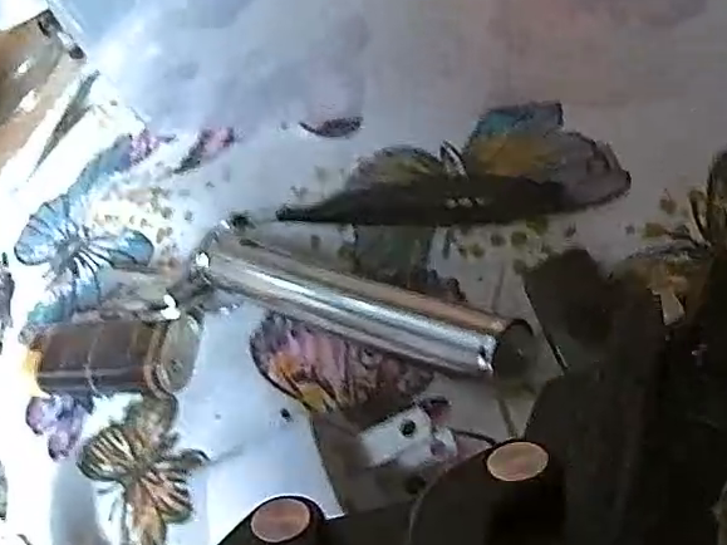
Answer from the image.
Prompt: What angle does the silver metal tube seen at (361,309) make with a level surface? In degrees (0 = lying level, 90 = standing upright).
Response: 2°

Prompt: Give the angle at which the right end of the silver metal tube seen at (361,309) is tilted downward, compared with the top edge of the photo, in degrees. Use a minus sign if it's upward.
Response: 19

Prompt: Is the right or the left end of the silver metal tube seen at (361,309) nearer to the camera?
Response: The right end

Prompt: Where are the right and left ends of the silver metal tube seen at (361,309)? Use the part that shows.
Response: (533,361) and (194,247)

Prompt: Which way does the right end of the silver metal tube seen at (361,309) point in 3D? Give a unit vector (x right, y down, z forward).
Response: (0.67, 0.18, -0.73)

